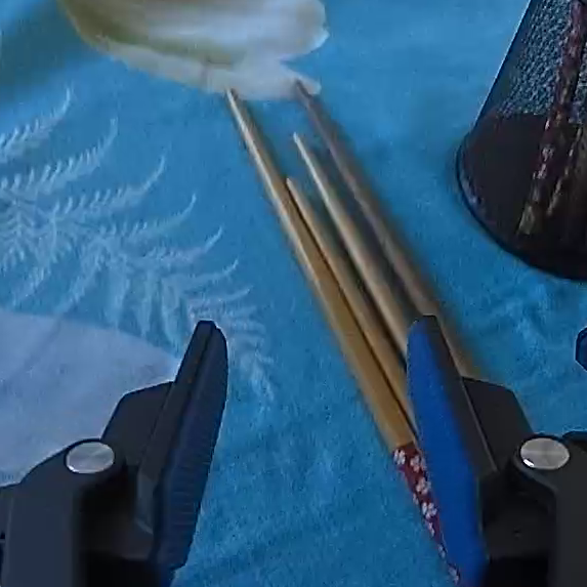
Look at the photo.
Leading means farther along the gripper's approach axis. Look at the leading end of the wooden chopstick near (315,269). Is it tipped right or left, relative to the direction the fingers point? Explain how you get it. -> Ends: upper (229,91); lower (403,446)
Axis, lower to upper (right, down, forward): (-0.37, -0.81, 0.45)
Fingers: (0.02, -0.44, 0.90)
Result: left
